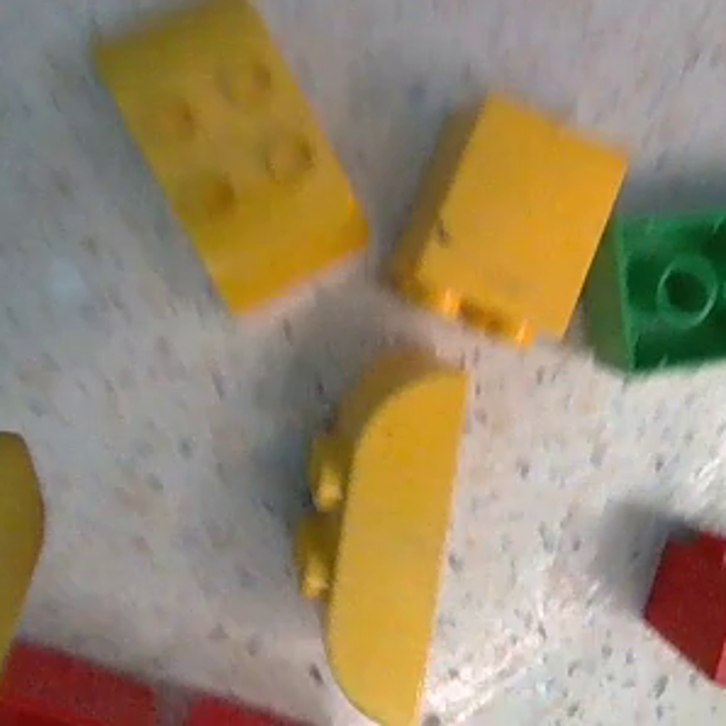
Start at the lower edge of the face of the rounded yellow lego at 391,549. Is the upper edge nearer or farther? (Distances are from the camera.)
nearer

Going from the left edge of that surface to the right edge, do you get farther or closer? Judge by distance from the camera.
farther

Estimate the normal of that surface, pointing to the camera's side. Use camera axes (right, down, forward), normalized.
(0.14, 0.13, -0.98)

